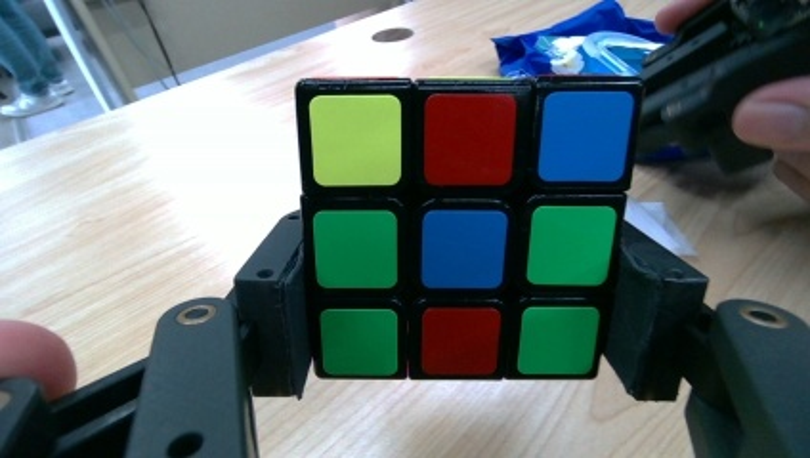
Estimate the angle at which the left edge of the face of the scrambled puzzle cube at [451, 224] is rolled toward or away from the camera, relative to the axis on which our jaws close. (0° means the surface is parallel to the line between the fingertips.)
1° away.
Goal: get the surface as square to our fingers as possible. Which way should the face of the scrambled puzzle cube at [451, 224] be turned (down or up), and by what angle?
Turn it 3° down.
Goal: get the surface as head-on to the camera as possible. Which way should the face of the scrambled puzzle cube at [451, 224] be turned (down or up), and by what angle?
Turn it 14° up.
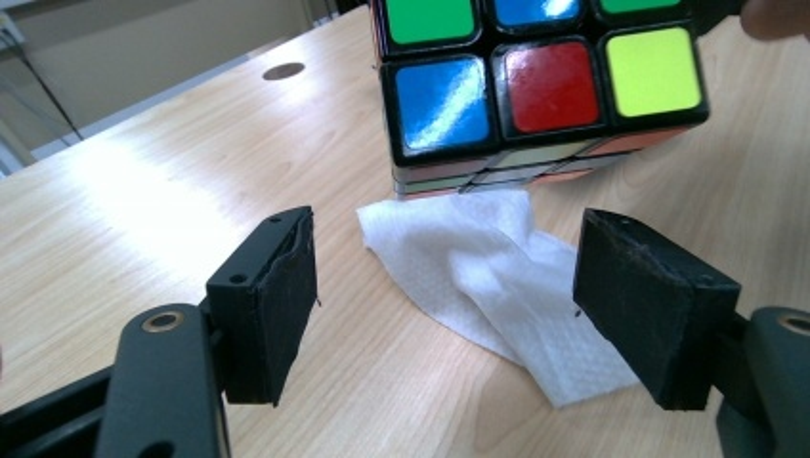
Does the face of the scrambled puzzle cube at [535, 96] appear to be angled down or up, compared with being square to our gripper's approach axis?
Up.
